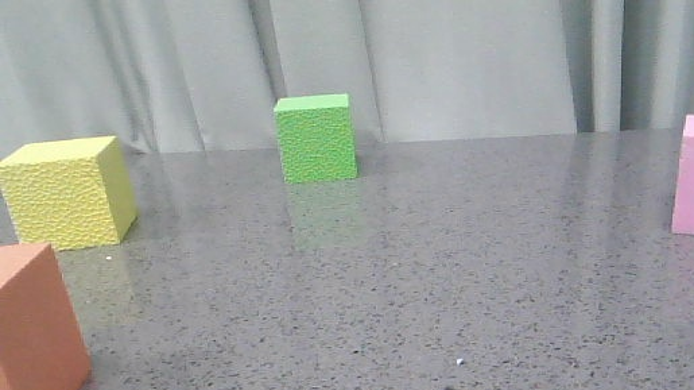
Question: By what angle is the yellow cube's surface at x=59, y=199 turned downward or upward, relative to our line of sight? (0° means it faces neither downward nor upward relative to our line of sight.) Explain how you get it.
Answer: Normal (right, down, forward): [0.10, 0.29, -0.95]
Result: downward by 19 degrees

